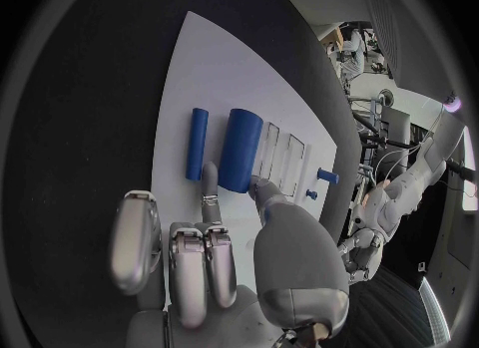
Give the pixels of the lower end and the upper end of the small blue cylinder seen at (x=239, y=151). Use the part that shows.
(x=230, y=190) and (x=248, y=111)
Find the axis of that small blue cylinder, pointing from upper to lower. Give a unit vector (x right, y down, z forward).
[-0.28, 0.95, 0.14]
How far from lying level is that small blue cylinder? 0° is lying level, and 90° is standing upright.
6 degrees
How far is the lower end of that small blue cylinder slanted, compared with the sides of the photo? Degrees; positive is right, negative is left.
-13
